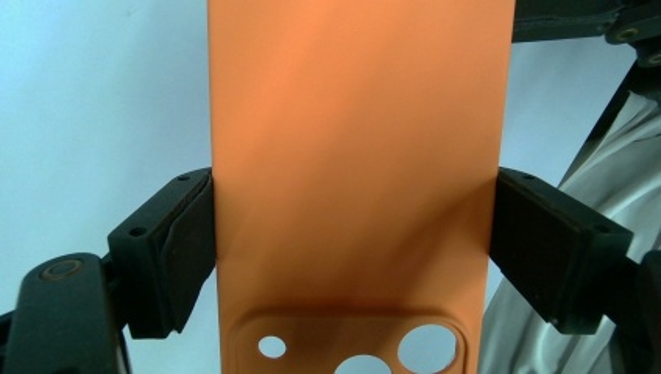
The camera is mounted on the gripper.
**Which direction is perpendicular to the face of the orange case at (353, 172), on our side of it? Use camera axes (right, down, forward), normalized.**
x=0.02, y=0.15, z=-0.99

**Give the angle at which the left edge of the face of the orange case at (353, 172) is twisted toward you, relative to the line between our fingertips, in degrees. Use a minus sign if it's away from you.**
1

